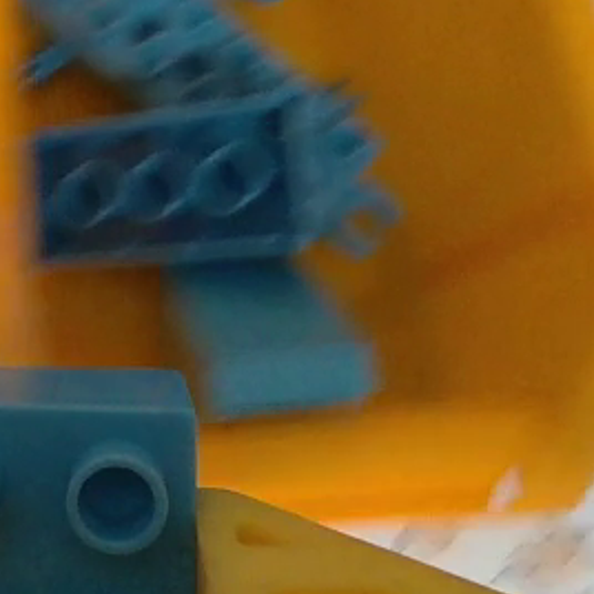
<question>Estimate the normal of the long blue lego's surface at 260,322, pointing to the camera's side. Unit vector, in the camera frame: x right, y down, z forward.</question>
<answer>[0.06, -0.85, -0.53]</answer>
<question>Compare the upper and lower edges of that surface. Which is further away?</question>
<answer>upper</answer>
